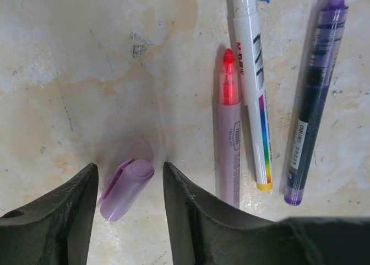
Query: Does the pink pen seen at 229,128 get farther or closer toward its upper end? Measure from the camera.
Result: closer
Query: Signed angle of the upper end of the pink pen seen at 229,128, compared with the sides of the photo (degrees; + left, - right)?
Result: 1
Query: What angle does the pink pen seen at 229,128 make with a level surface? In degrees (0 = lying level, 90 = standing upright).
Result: 1°
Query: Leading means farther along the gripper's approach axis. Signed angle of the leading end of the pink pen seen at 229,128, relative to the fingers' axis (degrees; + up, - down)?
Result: 68
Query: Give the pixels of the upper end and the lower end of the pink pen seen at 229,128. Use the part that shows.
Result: 227,48 and 230,207
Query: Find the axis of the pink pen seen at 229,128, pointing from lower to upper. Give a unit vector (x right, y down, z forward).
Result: (-0.10, -0.87, -0.48)
